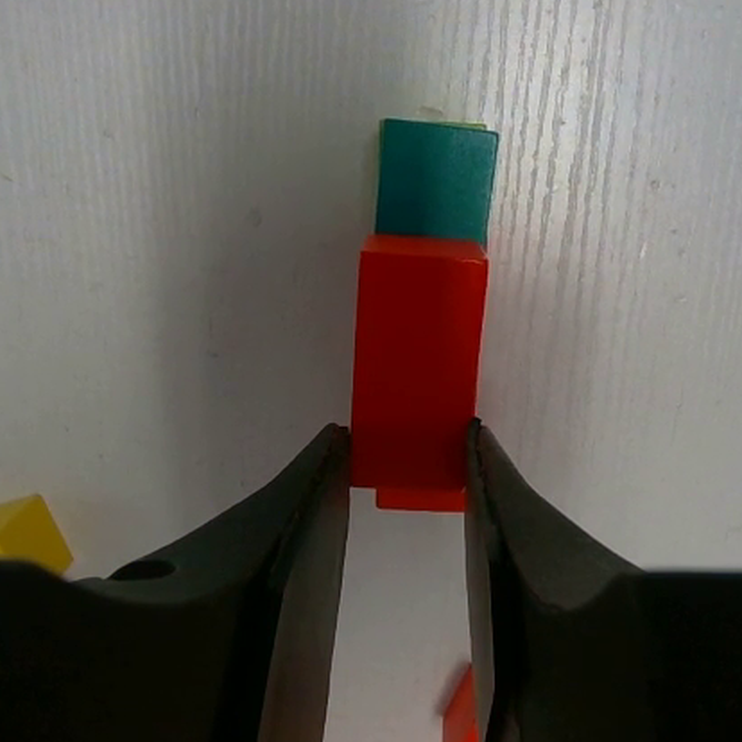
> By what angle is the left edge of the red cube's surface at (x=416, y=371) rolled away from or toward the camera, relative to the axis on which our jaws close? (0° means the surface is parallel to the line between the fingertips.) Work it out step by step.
Normal (right, down, forward): [-0.07, 0.31, -0.95]
Line between the fingertips: [1.00, 0.01, -0.10]
Result: 1° toward the camera
